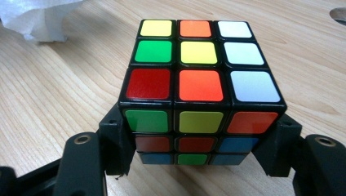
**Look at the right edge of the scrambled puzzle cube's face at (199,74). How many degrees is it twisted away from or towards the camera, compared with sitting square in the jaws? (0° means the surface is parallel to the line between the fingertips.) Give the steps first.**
Normal (right, down, forward): [0.01, -0.58, -0.82]
Line between the fingertips: [1.00, 0.01, 0.01]
Result: 0 deg.

